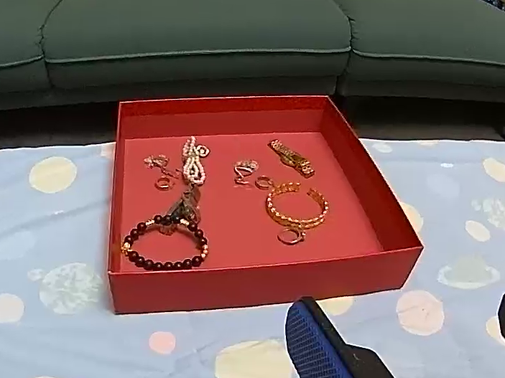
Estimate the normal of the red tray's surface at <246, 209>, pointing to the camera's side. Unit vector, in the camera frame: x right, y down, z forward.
x=0.10, y=-0.76, z=-0.64
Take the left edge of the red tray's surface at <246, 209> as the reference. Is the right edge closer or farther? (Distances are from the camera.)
farther
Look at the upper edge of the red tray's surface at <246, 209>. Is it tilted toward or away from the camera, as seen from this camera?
away
